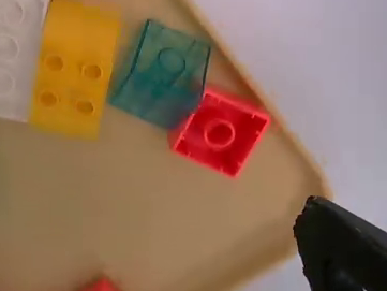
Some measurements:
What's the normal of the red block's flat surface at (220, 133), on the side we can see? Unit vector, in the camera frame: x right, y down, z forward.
(0.11, 0.41, -0.90)
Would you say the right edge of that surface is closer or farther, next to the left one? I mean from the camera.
Farther.
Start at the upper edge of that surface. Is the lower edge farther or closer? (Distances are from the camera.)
Farther.
